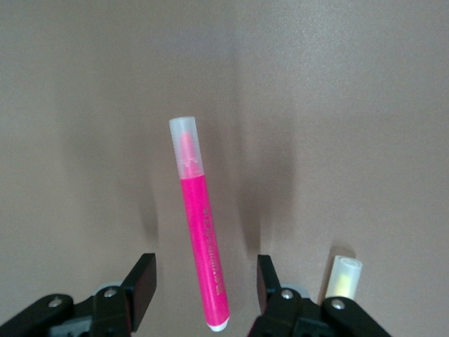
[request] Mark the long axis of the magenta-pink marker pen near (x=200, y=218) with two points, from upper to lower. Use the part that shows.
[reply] (x=183, y=117) and (x=220, y=331)
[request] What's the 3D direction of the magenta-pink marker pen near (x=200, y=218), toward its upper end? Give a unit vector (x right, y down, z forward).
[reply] (-0.17, -0.99, -0.02)
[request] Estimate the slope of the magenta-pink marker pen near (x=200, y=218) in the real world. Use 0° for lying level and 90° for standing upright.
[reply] 3 degrees
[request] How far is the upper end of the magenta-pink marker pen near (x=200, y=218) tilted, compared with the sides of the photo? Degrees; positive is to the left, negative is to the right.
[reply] 10
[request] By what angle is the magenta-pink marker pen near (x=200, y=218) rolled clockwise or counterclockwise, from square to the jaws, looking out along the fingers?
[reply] Counterclockwise by 9 degrees
